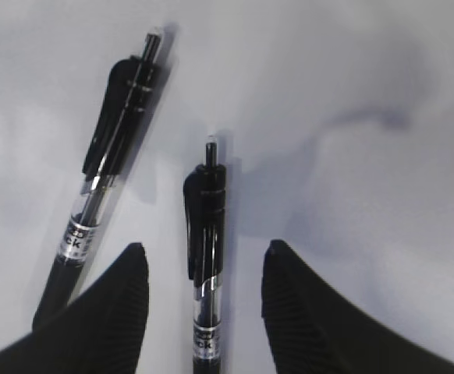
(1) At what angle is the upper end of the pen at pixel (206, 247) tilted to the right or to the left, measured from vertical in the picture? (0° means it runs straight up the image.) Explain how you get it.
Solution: Ends: upper (205, 137); lower (208, 373)
Result: Left by 1 degree
